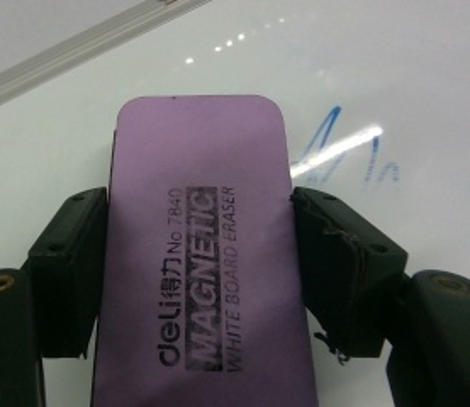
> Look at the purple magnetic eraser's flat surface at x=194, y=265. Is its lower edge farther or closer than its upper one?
Closer
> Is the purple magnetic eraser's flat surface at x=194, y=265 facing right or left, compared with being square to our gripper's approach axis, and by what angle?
1° left
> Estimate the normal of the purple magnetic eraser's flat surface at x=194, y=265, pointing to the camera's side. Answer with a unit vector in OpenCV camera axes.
x=0.15, y=-0.42, z=-0.89
